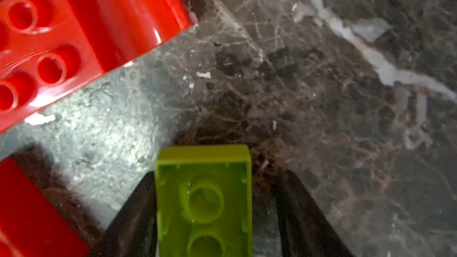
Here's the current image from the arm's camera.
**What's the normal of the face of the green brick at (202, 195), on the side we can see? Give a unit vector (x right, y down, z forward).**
(0.04, 0.23, -0.97)

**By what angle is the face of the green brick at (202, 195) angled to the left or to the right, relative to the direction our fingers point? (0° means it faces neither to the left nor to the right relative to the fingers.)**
left by 1°

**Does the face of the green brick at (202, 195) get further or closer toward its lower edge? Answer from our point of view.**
further

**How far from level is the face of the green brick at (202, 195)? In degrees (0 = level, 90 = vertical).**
10°

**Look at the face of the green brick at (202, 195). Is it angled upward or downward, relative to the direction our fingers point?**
up

